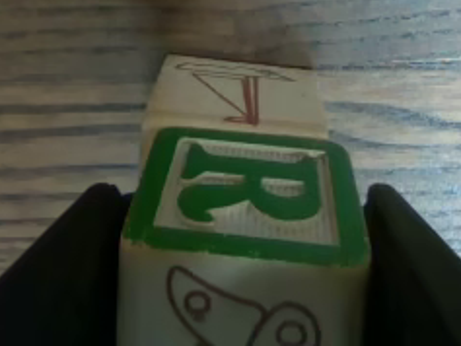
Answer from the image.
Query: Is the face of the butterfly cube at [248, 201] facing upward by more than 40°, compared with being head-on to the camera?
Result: yes
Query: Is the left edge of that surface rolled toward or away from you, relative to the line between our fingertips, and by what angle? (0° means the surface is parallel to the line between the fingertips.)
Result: 5° toward me
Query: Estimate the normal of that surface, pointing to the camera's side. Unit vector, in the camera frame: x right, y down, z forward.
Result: [0.10, -0.81, -0.58]
